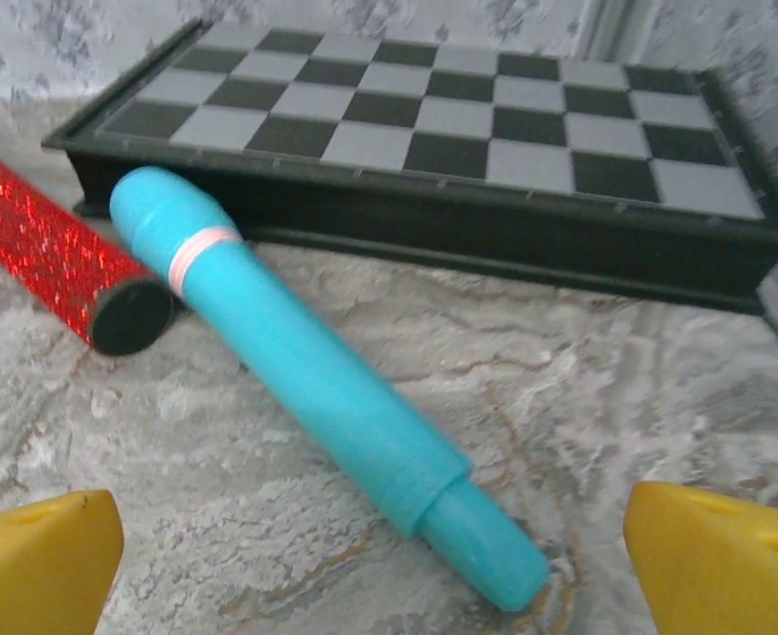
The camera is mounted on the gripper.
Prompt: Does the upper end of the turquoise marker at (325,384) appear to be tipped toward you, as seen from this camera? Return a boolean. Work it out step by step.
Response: Ends: upper (126,174); lower (532,600)
Axis, lower to upper (right, down, forward): [-0.68, -0.61, 0.39]
Result: false

